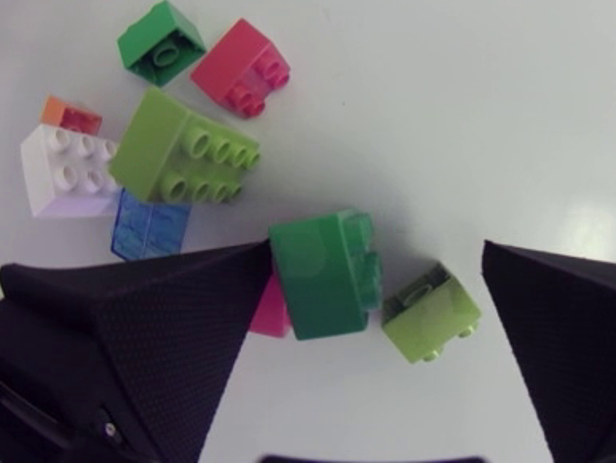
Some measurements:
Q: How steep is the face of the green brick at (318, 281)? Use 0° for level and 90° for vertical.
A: 3°
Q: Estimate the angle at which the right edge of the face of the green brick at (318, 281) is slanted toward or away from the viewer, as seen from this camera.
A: toward by 9°
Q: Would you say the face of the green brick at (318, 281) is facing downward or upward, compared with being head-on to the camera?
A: down
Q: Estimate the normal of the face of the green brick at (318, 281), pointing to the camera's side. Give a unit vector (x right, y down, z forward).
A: (-0.18, 0.13, -0.97)
